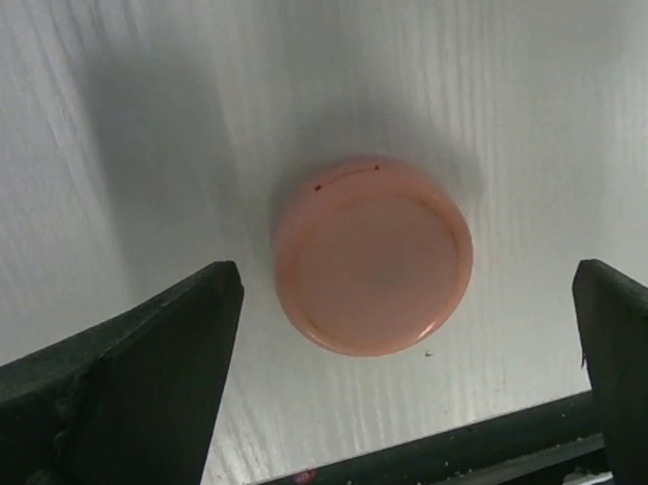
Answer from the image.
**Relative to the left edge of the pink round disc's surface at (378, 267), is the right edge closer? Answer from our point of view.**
No.

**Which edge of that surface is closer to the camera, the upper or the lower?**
The upper edge.

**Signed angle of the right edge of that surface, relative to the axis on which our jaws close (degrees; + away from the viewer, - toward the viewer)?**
15

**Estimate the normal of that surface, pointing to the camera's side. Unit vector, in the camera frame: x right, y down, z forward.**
[0.13, 0.35, -0.93]

